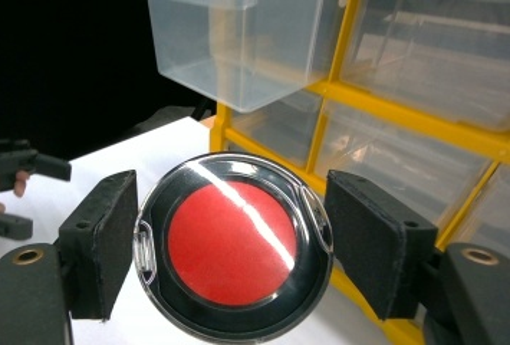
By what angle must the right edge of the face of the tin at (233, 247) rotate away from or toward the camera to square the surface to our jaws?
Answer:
Turn it 3° away from the camera
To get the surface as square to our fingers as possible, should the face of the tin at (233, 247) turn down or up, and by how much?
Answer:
Turn it 37° down
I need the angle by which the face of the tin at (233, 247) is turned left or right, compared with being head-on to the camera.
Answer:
2° right
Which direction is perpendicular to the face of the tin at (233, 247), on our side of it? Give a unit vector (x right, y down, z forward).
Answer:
(0.10, -0.33, -0.94)
